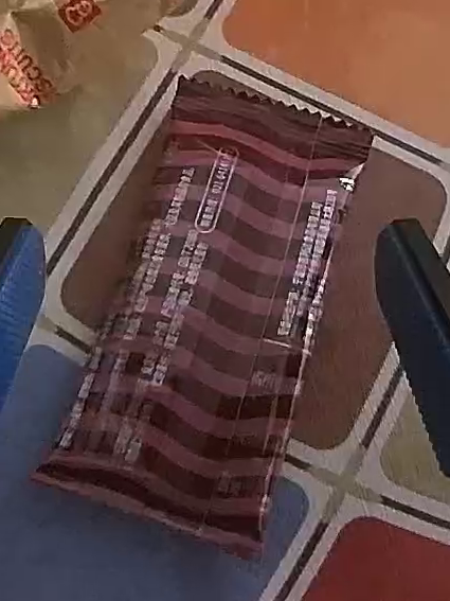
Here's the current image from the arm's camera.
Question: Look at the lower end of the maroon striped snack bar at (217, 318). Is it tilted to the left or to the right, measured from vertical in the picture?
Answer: left

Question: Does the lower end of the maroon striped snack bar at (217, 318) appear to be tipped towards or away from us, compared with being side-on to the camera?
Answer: towards

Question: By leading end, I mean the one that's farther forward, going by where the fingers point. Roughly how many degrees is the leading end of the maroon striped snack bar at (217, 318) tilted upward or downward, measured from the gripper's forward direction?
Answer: up by 43 degrees

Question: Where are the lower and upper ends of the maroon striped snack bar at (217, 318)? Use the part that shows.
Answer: (154, 532) and (274, 99)

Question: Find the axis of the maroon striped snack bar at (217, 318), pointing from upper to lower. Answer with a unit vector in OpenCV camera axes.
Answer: [-0.25, 0.95, -0.20]

